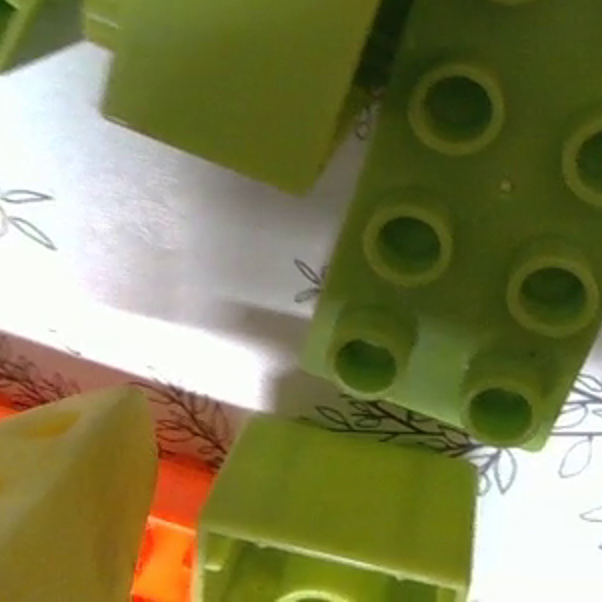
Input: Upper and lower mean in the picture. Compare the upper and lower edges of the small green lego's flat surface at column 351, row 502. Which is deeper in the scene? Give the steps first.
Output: Normal (right, down, forward): x=0.10, y=-0.85, z=-0.51
Result: upper
